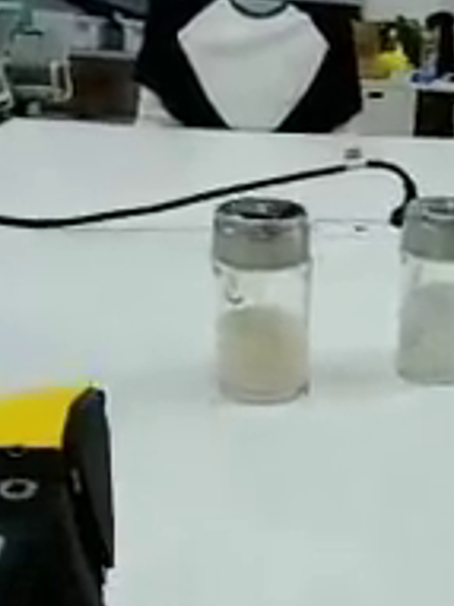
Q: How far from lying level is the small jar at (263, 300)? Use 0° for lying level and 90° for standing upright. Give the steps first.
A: Ends: lower (262, 402); upper (268, 198)
Axis, upper to lower (right, down, forward): (-0.03, 0.93, 0.37)
Up: (-0.01, -0.92, -0.39)
Result: 87 degrees.
